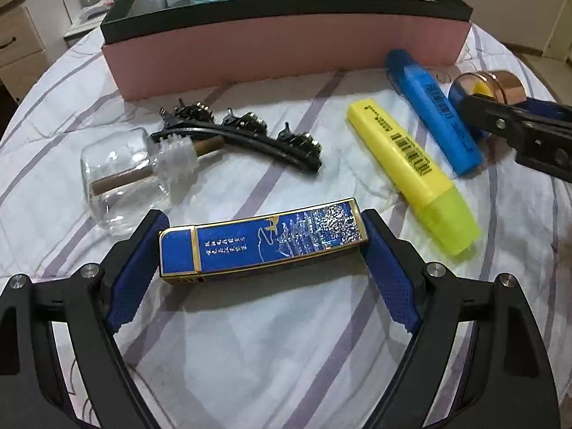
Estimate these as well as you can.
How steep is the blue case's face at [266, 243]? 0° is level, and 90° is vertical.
5 degrees
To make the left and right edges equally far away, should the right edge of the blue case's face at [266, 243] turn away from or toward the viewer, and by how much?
turn it toward the viewer by 3 degrees
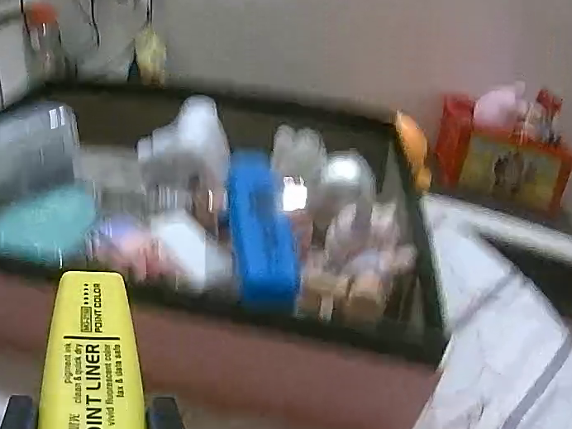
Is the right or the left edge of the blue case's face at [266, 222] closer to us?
left
